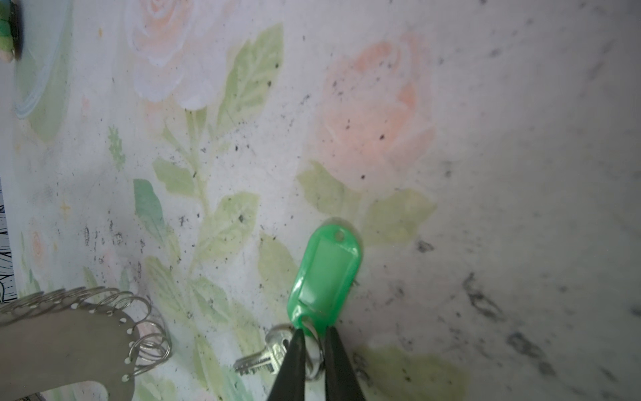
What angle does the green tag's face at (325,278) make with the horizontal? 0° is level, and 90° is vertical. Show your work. Normal (right, down, forward): [-0.41, 0.02, -0.91]
Up: [-0.45, 0.04, -0.89]
Result: 3°
